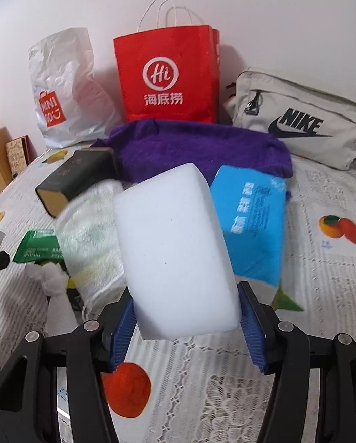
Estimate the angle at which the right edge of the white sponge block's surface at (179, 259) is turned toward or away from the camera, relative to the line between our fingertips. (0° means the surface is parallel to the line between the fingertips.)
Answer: 8 deg toward
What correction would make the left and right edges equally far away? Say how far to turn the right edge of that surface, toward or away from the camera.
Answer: turn it 11 deg away from the camera
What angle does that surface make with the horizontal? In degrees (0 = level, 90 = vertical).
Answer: 36 deg
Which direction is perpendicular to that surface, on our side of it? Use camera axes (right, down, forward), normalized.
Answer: [-0.19, -0.17, -0.97]
